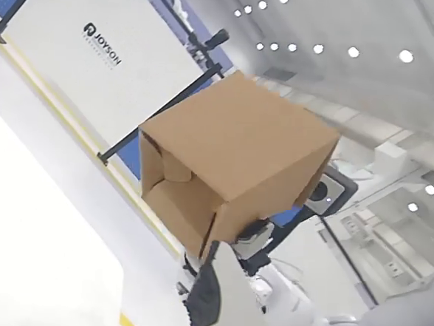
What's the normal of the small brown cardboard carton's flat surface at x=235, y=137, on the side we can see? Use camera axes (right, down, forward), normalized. (0.15, -0.63, -0.76)
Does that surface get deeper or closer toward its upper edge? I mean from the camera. deeper
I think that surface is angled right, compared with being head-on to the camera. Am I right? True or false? true
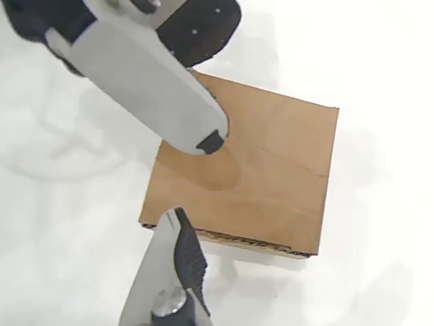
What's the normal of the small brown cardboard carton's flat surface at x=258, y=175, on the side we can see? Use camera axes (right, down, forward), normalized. (-0.18, -0.27, -0.95)
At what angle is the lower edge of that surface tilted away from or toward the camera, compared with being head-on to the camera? 14° toward
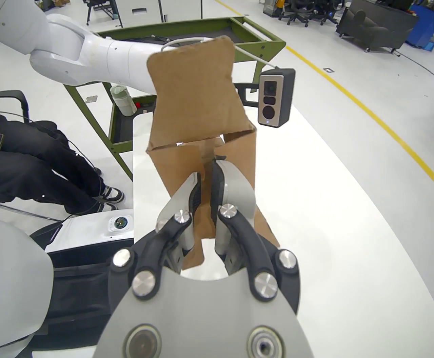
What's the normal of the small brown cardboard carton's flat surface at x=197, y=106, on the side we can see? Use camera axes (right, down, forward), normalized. (0.21, 0.59, -0.78)
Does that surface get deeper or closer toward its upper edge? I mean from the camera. closer
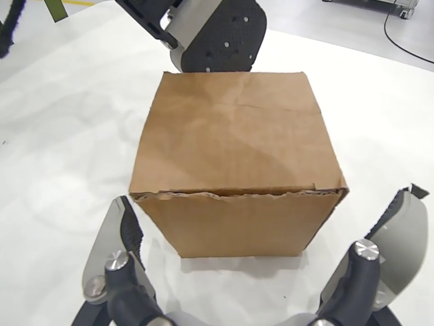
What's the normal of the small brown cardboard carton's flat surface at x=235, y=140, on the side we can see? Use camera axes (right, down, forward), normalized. (-0.12, -0.61, -0.78)
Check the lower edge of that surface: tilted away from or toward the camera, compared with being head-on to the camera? toward
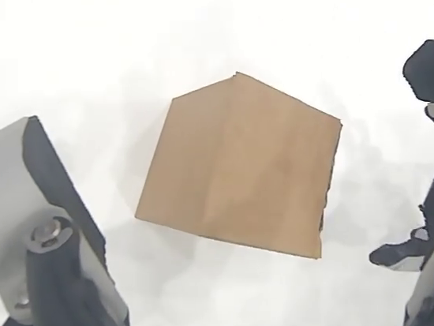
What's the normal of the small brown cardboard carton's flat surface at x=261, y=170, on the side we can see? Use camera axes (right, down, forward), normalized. (0.47, 0.00, -0.88)
